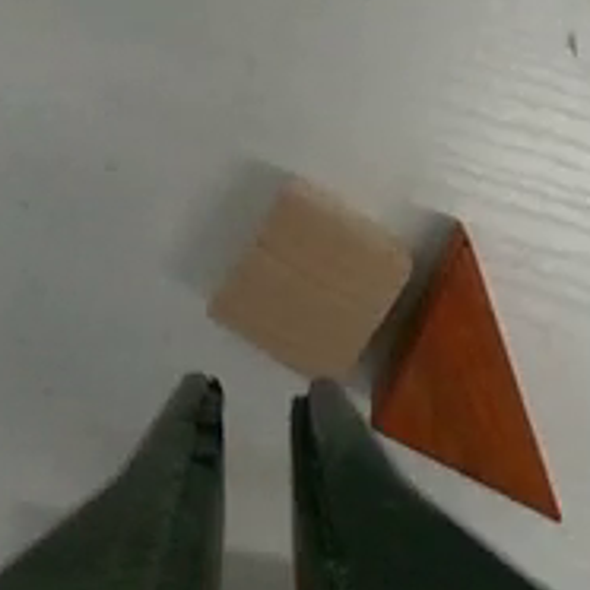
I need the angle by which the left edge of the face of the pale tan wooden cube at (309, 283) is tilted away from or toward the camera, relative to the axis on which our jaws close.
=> 4 deg away from the camera
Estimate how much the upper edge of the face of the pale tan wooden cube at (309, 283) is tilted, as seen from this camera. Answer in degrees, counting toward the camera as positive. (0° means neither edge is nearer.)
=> 8
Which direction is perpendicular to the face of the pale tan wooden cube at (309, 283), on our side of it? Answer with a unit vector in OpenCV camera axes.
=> x=-0.06, y=0.15, z=-0.99
